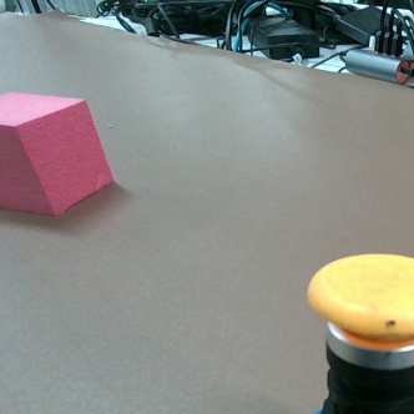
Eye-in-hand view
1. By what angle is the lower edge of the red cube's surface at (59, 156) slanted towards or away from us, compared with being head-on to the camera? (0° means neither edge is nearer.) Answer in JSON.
{"direction": "away", "degrees": 5}
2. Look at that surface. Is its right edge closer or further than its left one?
further
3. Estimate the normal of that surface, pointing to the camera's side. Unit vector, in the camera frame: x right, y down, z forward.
[0.86, 0.11, -0.51]
